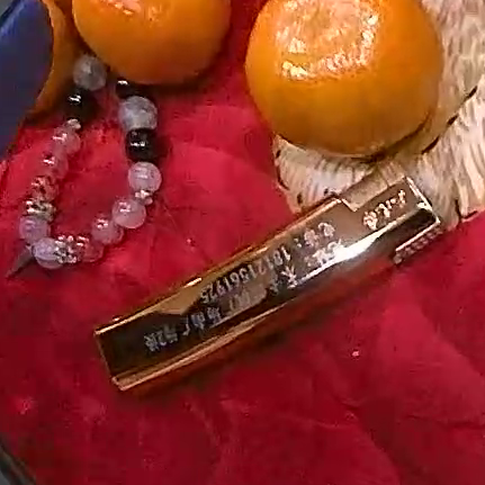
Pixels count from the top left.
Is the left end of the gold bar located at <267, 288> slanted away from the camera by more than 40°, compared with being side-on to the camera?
No.
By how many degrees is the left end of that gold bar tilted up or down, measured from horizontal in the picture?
30° down.
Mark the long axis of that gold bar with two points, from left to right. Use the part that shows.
<105, 371> and <421, 188>
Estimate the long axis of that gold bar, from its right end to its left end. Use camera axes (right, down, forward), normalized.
(-0.80, 0.53, 0.29)
